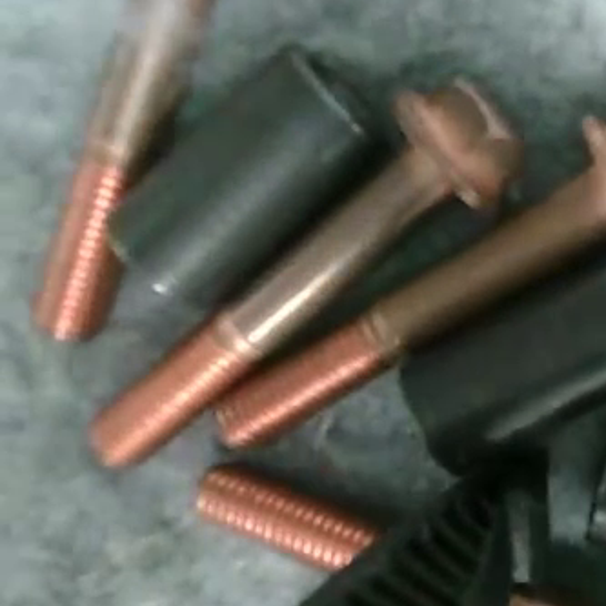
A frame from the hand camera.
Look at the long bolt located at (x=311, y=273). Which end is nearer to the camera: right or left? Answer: Right.
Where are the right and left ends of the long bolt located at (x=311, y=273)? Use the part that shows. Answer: (x=494, y=107) and (x=104, y=462)
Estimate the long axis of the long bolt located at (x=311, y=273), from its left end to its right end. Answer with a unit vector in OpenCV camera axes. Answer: (0.65, -0.62, -0.44)
